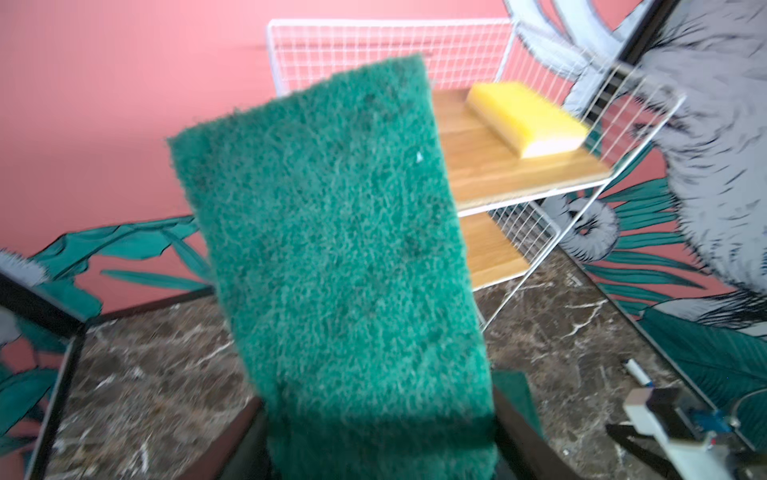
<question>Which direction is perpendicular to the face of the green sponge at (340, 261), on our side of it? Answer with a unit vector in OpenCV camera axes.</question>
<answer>x=-0.06, y=0.14, z=-0.99</answer>
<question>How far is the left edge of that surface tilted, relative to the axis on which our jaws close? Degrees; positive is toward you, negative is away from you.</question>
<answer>-6</answer>
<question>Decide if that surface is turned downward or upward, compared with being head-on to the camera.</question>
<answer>down</answer>
